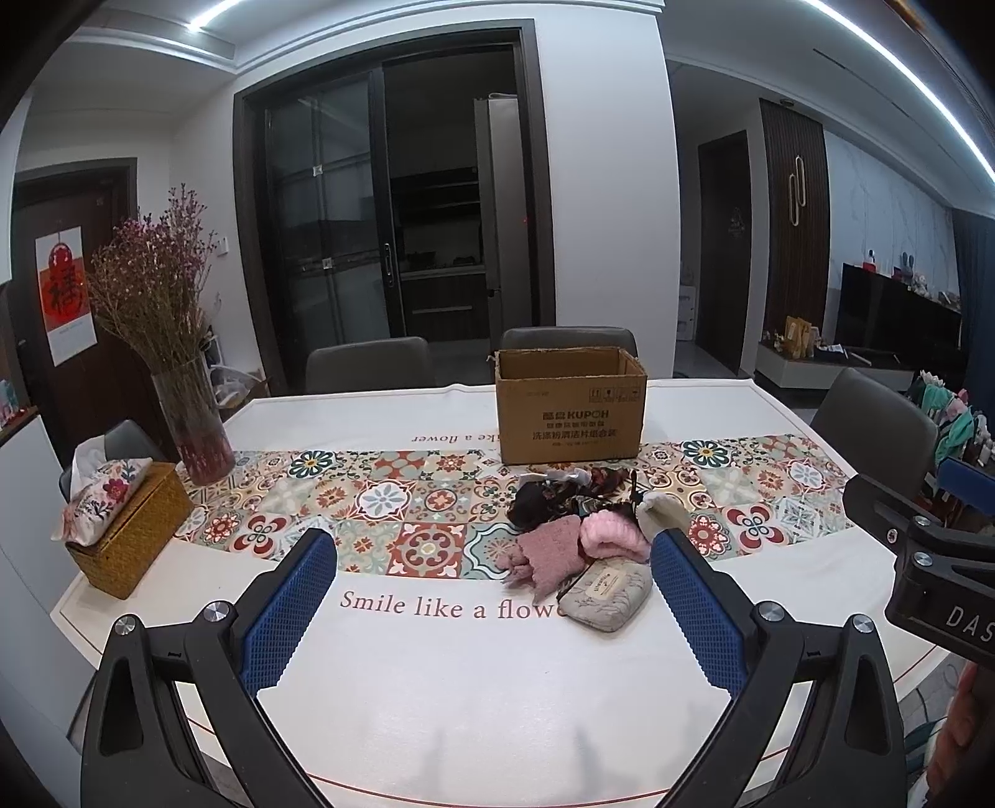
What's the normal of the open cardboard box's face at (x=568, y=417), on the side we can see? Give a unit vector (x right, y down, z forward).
[-0.02, 0.45, -0.89]
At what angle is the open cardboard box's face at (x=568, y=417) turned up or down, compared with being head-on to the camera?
down by 29 degrees
